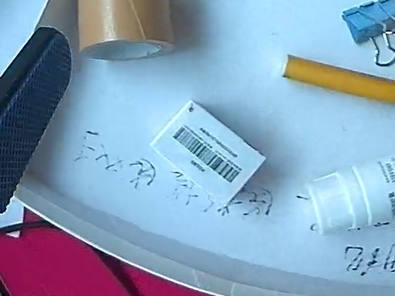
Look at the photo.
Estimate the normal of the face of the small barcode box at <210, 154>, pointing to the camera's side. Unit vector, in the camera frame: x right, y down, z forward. (-0.07, 0.02, -1.00)
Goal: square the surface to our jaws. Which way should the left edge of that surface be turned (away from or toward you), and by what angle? 0 degrees
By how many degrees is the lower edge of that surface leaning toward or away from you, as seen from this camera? Away by 2 degrees
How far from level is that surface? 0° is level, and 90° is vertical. 1 degree
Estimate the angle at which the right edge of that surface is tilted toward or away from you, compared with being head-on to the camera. Toward by 2 degrees
